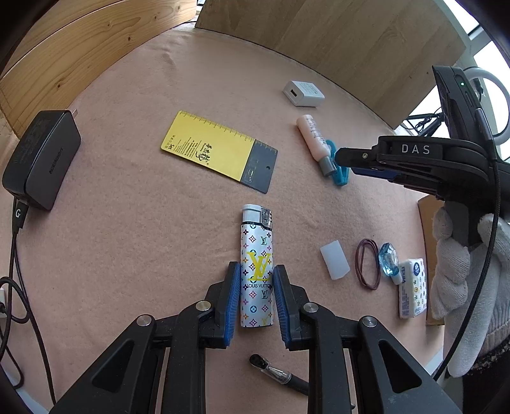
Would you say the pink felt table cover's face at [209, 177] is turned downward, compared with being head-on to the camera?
nope
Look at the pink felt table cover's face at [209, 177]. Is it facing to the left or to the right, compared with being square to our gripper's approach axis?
right
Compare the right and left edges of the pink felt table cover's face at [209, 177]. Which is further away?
right
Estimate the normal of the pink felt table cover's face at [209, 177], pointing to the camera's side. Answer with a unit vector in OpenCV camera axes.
x=0.37, y=-0.37, z=-0.85
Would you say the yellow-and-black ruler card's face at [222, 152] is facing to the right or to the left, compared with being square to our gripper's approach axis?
right
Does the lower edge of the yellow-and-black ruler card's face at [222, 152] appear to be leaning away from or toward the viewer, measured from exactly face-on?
toward
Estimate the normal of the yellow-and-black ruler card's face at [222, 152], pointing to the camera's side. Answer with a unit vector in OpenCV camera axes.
x=0.39, y=-0.37, z=-0.85
